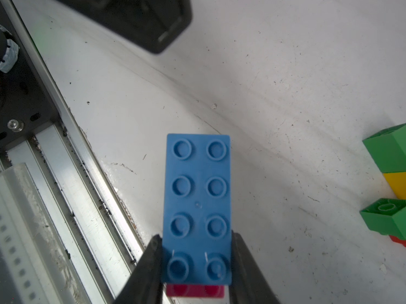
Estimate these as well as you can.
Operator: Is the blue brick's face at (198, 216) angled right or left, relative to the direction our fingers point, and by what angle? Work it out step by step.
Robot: Normal (right, down, forward): (0.05, -0.14, -0.99)
Fingers: (-0.02, -0.49, 0.87)
Result: right by 1°
